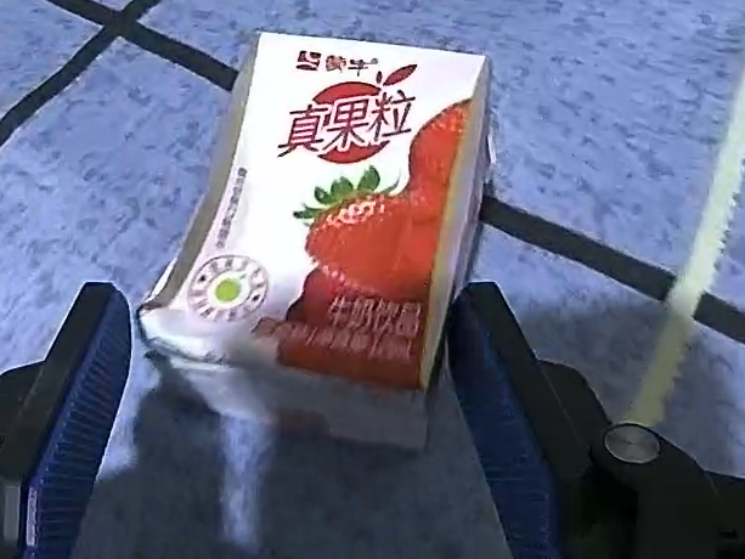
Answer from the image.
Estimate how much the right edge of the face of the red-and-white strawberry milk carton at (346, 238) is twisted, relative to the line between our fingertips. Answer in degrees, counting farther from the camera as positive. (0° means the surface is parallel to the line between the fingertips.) -11
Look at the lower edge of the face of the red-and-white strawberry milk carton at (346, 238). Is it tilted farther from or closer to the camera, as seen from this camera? closer to the camera
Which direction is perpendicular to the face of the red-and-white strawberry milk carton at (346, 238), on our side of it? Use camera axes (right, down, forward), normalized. x=-0.09, y=-0.44, z=-0.90
